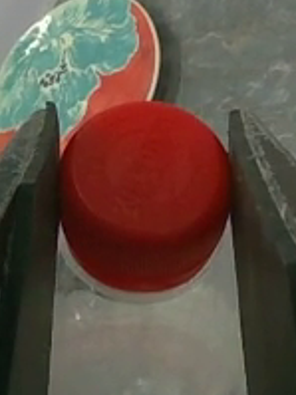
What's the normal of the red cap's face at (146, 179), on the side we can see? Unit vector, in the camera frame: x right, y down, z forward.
(0.04, -0.44, -0.90)
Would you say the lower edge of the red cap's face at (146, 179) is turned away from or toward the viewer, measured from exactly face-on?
toward the viewer
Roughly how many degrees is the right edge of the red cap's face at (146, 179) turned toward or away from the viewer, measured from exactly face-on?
3 deg away from the viewer
